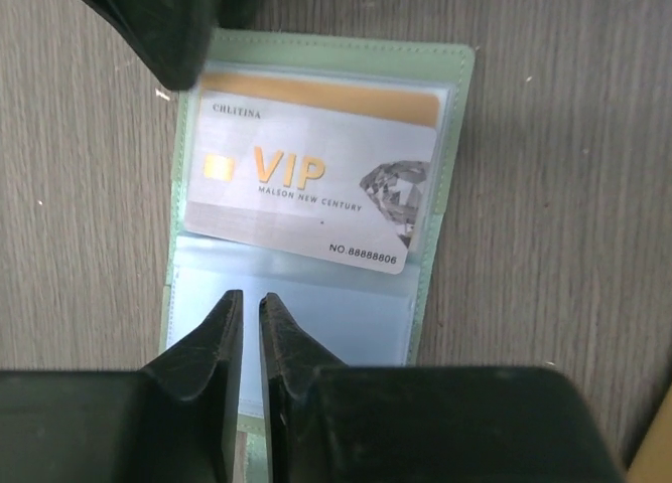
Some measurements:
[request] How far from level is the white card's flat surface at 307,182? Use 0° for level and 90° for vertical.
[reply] 1°
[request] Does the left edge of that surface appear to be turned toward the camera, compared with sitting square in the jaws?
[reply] no
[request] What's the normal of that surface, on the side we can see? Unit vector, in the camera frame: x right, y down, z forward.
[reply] [0.04, 0.15, -0.99]
